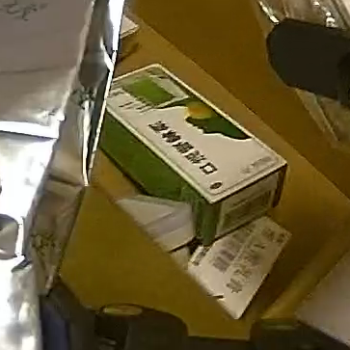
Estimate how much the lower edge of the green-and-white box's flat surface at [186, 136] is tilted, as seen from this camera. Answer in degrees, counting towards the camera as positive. 50
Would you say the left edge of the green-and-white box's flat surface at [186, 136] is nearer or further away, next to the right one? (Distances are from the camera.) Nearer.
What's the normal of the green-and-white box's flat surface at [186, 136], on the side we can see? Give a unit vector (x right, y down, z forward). [0.10, -0.73, -0.68]
